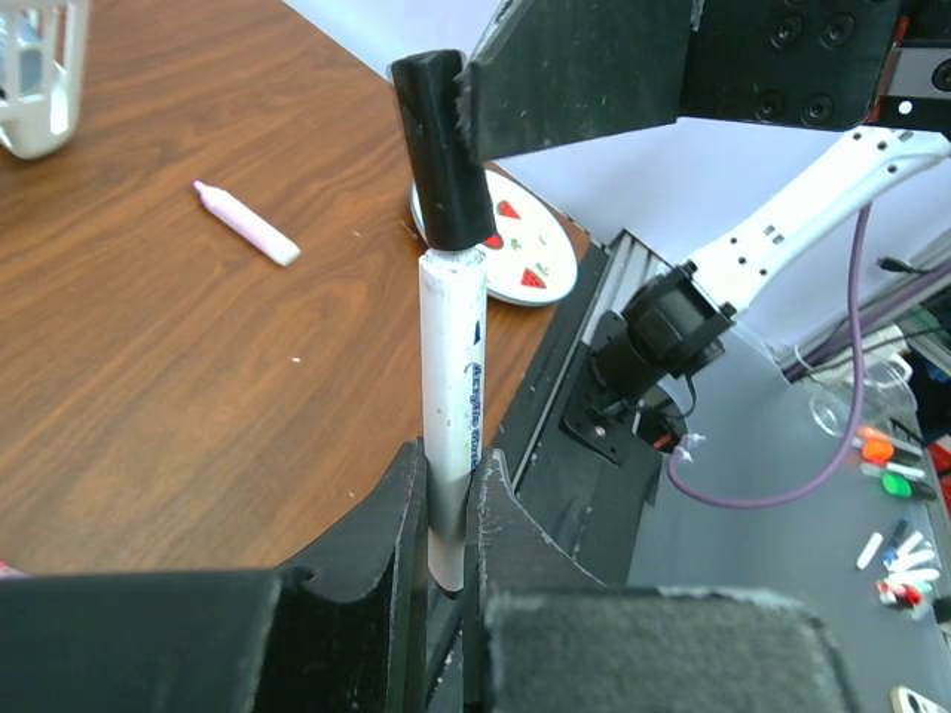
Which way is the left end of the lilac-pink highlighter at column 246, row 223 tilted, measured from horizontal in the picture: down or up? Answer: Up
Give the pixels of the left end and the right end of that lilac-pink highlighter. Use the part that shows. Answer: column 192, row 183 and column 295, row 260
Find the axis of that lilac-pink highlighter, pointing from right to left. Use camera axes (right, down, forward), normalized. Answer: (-0.80, -0.60, -0.06)
